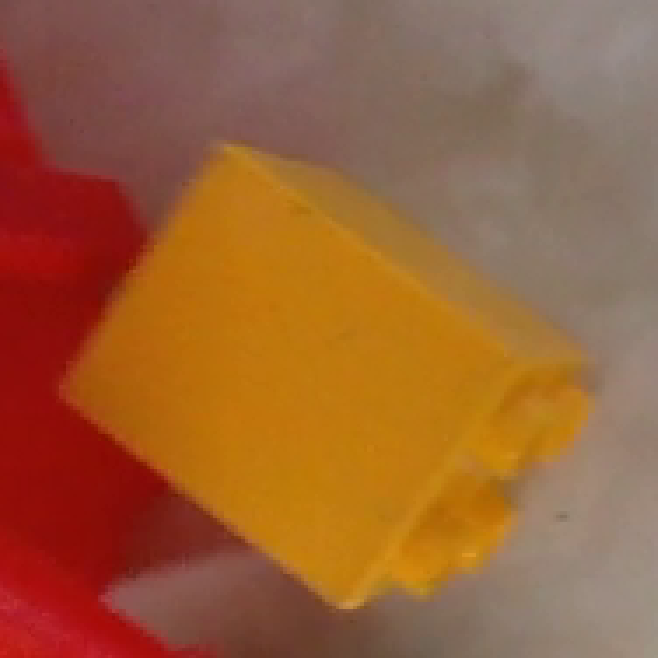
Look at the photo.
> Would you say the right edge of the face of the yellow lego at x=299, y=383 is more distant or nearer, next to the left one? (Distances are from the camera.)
nearer
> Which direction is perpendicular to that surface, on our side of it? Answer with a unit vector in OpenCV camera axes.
(-0.37, -0.01, -0.93)
